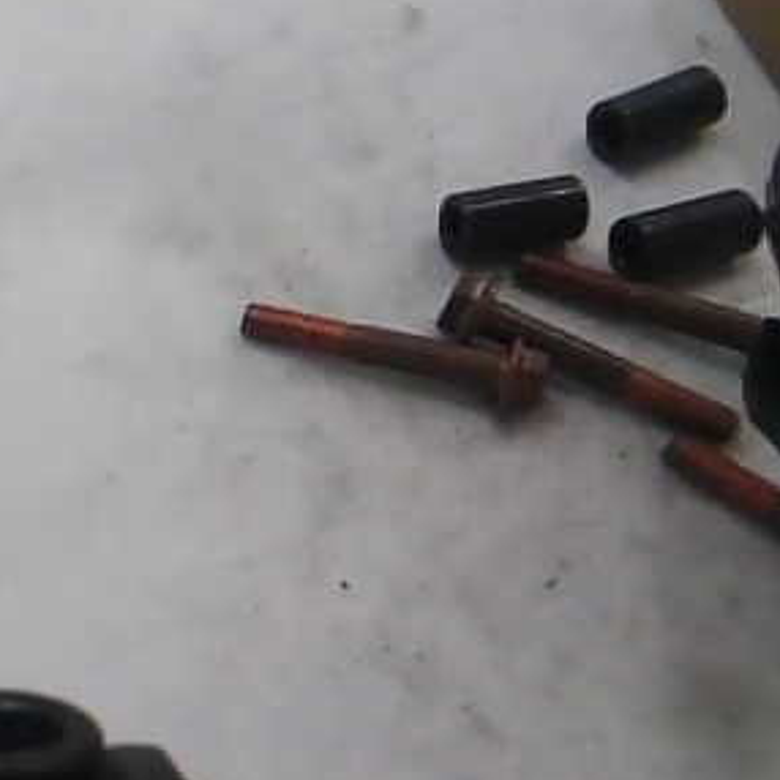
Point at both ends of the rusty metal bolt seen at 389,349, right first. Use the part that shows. 545,383 and 243,318
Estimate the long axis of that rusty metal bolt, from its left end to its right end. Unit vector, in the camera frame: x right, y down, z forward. (0.97, 0.24, 0.02)
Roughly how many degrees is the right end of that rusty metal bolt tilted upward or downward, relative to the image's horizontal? 12° downward
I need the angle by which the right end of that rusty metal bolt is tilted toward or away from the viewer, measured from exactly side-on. 1° away from the viewer
